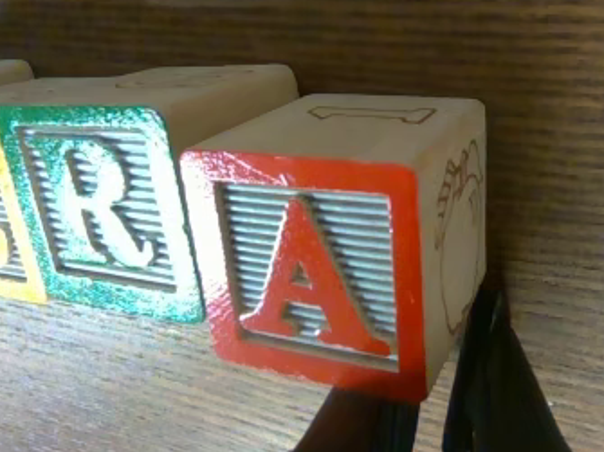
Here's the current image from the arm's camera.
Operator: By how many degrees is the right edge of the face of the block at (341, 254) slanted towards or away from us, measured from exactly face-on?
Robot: 25° towards.
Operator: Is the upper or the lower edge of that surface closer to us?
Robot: Upper.
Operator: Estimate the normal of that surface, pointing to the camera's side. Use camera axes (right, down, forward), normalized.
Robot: (-0.44, 0.39, -0.81)
